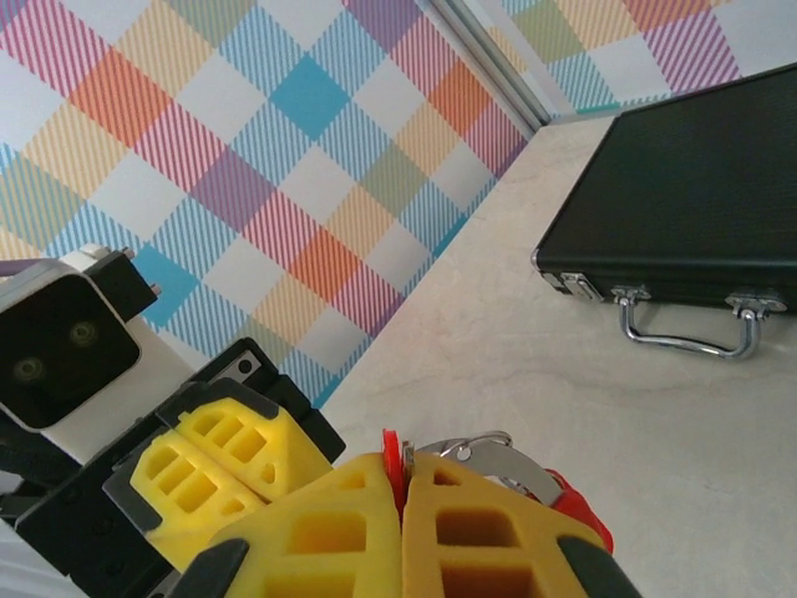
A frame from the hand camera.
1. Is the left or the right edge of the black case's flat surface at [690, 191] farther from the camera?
Left
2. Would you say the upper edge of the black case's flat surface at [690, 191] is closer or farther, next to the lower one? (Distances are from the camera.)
Farther
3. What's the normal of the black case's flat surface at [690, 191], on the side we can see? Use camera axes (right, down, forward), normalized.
(-0.70, -0.57, -0.43)
